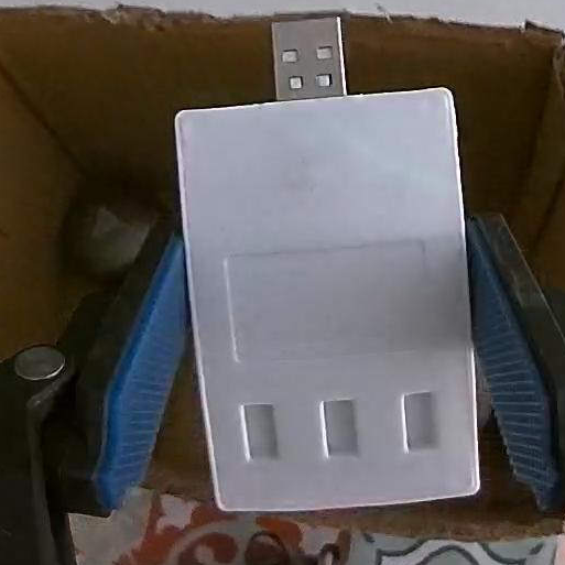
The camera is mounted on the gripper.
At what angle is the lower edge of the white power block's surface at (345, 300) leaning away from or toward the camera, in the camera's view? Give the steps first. Normal (right, down, forward): [-0.12, 0.15, -0.98]
Result: 10 degrees away.
